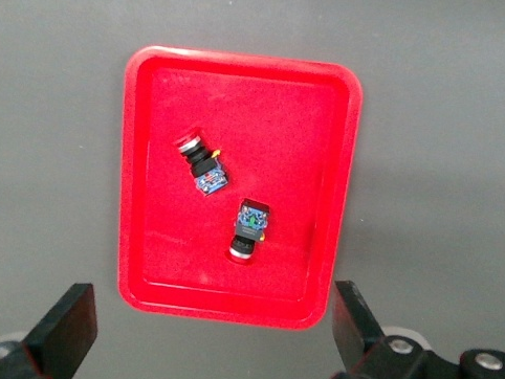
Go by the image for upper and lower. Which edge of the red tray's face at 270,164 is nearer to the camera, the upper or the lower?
Upper

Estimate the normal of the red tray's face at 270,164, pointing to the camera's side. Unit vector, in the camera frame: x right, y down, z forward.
x=-0.02, y=0.30, z=-0.95

